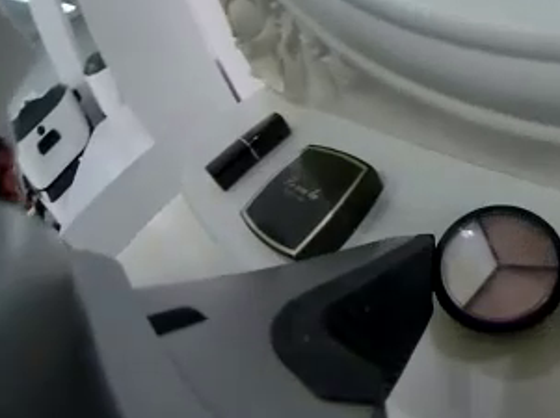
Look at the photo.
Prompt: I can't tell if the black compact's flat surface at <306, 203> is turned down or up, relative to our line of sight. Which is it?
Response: up

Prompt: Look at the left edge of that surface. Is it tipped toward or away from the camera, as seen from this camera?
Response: away

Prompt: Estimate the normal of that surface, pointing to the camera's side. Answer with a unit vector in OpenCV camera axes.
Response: [-0.55, -0.56, -0.62]

